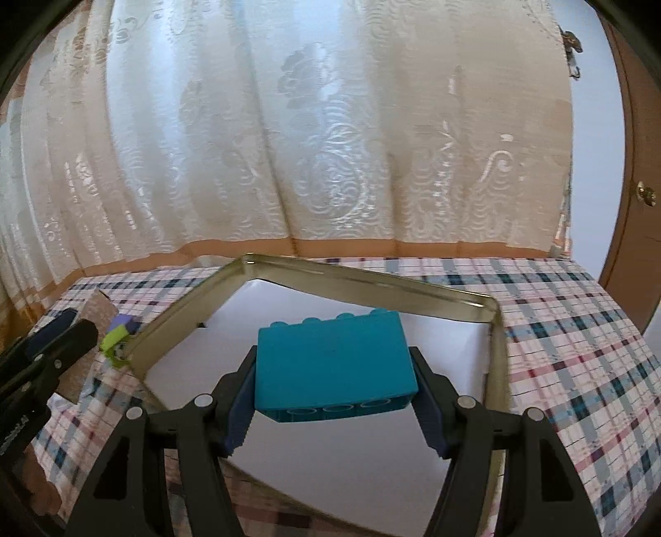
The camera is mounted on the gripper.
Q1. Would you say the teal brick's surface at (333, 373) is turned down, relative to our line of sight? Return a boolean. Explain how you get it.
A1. Normal (right, down, forward): x=-0.08, y=-0.68, z=-0.73
Result: false

